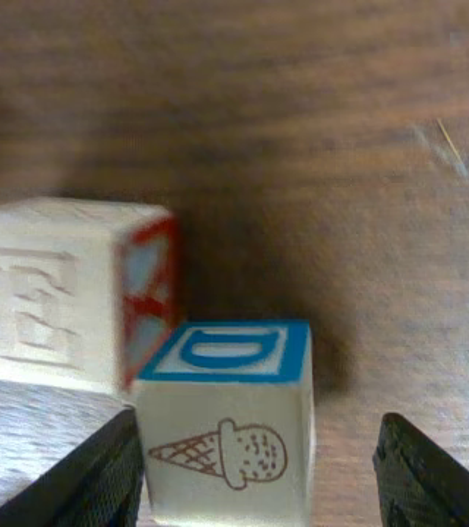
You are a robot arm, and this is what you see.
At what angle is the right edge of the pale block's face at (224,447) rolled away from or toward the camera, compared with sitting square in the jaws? 5° toward the camera
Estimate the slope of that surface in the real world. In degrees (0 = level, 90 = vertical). 5°
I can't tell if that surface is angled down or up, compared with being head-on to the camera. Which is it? down
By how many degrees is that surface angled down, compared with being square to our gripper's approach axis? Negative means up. -15
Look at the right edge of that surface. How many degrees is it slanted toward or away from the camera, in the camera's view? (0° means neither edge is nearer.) 10° toward the camera
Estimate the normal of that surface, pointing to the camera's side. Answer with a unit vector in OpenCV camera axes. x=-0.14, y=0.17, z=-0.98
